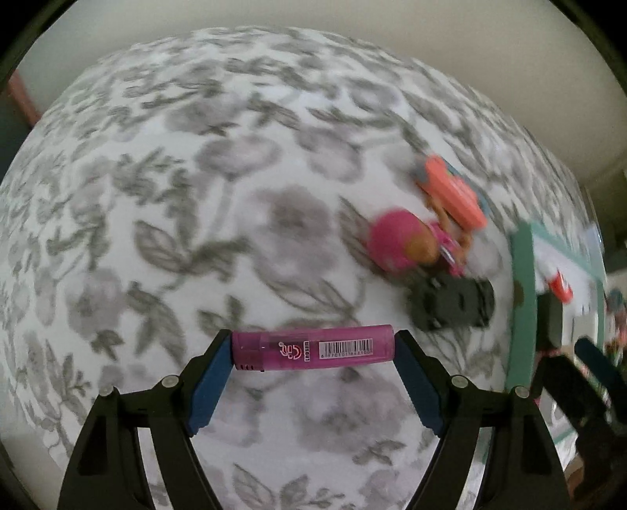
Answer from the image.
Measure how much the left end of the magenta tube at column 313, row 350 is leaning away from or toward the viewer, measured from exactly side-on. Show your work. Ends: left column 232, row 354; right column 394, row 340
Axis, right to left (right, down, forward): [-1.00, 0.07, -0.05]
Result: 1° toward
